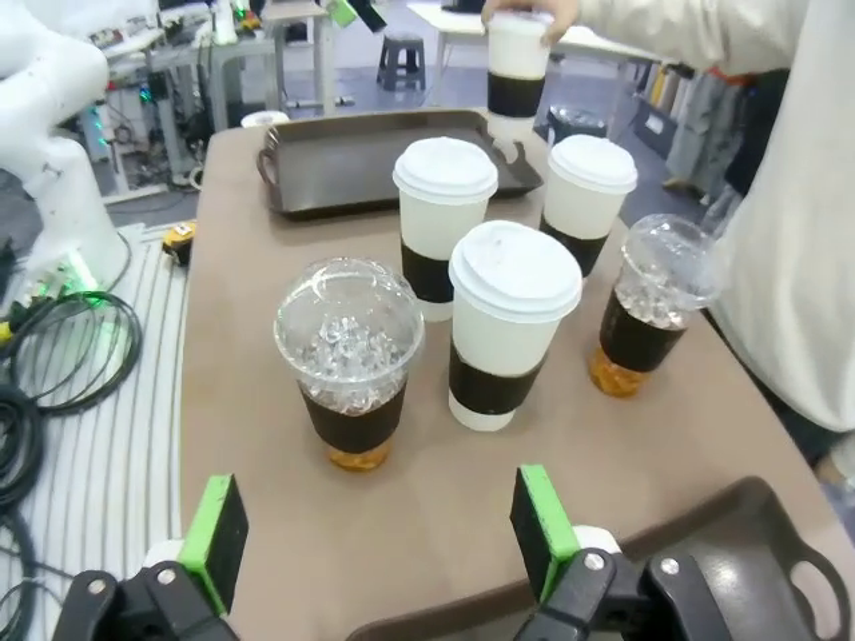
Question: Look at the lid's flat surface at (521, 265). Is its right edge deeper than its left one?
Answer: yes

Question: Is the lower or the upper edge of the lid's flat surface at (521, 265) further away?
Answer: the upper edge

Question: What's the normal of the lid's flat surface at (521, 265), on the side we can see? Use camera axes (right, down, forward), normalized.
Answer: [0.14, -0.67, -0.73]

